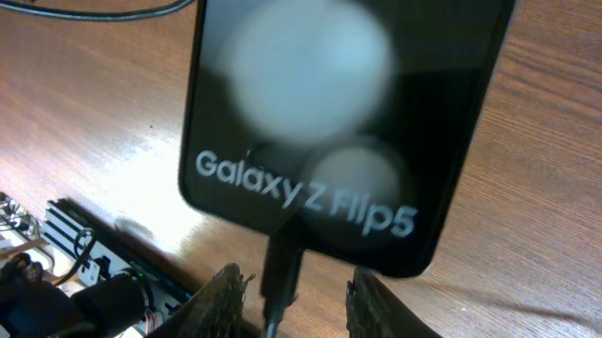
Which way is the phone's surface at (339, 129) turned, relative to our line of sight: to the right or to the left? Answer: Left.
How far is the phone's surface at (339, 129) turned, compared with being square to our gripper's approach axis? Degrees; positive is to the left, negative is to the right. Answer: 17
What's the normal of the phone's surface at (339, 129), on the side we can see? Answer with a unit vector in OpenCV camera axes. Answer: (-0.28, 0.11, -0.95)
